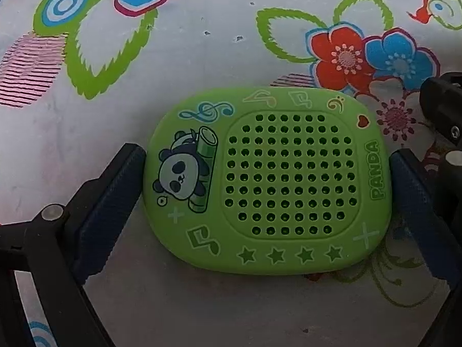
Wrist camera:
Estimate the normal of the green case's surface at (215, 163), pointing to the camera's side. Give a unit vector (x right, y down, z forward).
x=-0.09, y=-0.28, z=-0.95
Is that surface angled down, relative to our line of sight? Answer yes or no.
no
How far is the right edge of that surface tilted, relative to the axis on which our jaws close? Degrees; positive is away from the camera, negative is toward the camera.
-1
